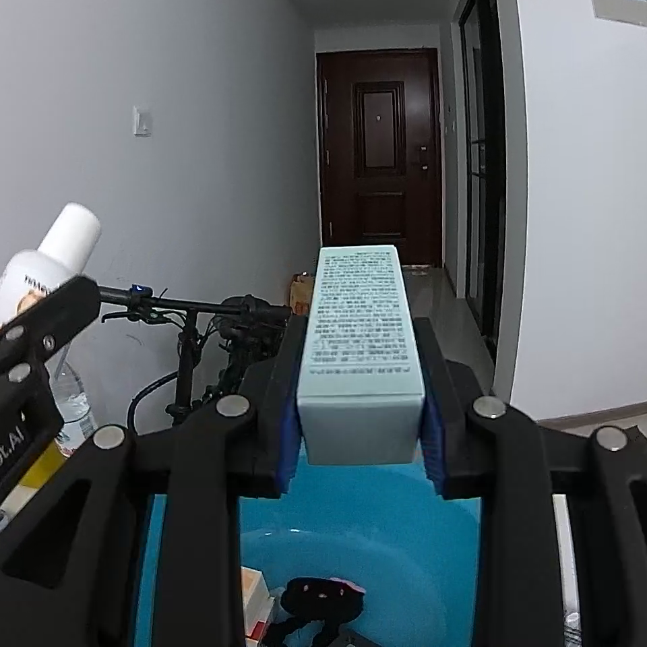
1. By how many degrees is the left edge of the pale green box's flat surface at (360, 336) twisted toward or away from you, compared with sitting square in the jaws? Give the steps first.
Normal (right, down, forward): x=-0.06, y=-0.79, z=-0.61
Line between the fingertips: x=1.00, y=0.01, z=-0.07
Result: Away by 1 deg.
